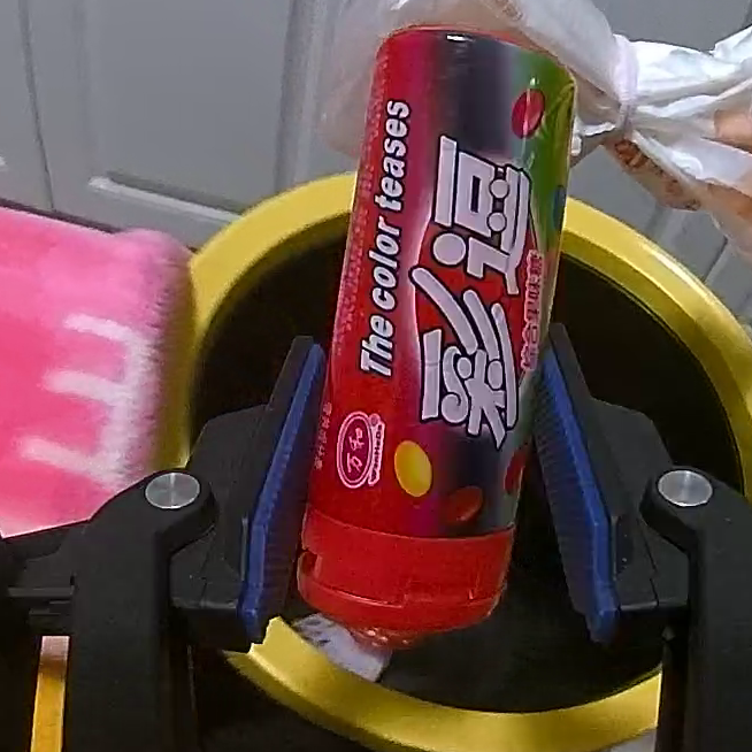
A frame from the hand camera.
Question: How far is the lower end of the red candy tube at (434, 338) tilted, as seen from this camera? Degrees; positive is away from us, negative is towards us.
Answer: 7

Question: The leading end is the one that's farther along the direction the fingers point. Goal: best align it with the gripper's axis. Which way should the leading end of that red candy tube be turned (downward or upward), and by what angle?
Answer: turn it 68° downward

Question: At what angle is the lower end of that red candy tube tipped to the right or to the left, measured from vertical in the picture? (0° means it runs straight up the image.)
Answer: 6° to the left

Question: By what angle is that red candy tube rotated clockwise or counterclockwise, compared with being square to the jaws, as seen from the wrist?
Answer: 6° clockwise

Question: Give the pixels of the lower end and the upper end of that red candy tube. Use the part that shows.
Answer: (397, 647) and (467, 26)

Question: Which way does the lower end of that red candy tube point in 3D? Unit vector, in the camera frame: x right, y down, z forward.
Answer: [-0.11, 0.98, 0.15]

